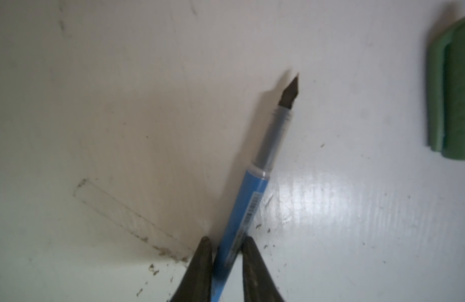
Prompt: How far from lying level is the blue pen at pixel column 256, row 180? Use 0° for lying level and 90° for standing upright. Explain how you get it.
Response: Ends: upper column 298, row 74; lower column 208, row 299
Axis, lower to upper (right, down, forward): x=0.36, y=-0.92, z=-0.15
Up: x=0.03, y=0.24, z=-0.97
Result: 4 degrees

